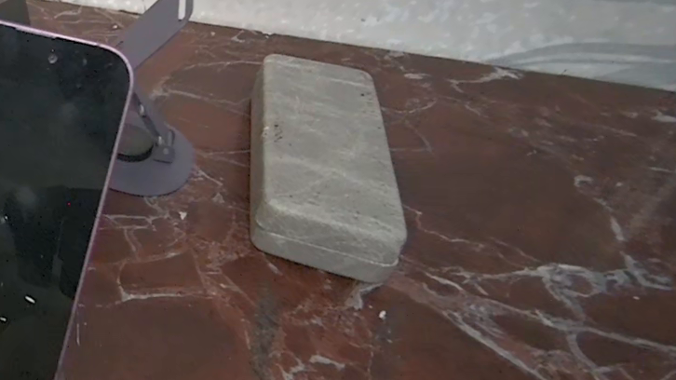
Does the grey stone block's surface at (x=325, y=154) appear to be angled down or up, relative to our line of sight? Up.
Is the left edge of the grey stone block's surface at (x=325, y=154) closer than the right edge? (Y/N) Y
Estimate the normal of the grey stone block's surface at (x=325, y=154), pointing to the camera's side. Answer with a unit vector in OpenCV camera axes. [0.34, -0.74, -0.58]
